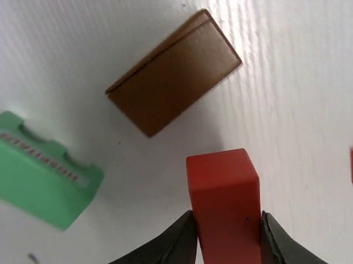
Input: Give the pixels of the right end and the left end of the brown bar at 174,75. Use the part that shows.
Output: 223,32 and 126,117
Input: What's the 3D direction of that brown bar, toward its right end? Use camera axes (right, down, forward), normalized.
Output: (0.75, -0.63, -0.21)
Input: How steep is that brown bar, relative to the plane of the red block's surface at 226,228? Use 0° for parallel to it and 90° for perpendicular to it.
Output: 3°.
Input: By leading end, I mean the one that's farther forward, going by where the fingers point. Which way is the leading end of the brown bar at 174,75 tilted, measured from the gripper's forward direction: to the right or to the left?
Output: To the right.
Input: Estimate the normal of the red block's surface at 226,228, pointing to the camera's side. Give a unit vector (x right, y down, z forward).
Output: (-0.01, 0.38, -0.92)
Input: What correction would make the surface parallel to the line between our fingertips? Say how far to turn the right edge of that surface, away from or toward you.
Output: Turn it toward me by 11°.
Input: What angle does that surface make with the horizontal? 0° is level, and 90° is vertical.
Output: 4°.
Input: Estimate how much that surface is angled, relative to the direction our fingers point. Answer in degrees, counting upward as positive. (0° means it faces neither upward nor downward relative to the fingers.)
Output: 18
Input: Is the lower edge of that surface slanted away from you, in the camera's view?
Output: Yep.
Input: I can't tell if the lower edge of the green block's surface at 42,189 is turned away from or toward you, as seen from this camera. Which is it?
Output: Away from me.
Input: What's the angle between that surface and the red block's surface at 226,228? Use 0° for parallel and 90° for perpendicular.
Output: 6°.
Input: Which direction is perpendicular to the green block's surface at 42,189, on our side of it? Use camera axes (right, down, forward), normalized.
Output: (0.02, 0.30, -0.96)
